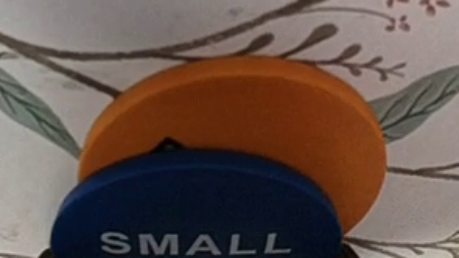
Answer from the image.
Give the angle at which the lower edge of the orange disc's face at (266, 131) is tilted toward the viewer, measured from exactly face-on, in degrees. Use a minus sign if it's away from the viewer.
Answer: -40
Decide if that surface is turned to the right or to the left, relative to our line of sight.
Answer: right
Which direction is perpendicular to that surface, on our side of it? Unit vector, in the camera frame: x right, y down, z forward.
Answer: [0.07, 0.64, -0.77]
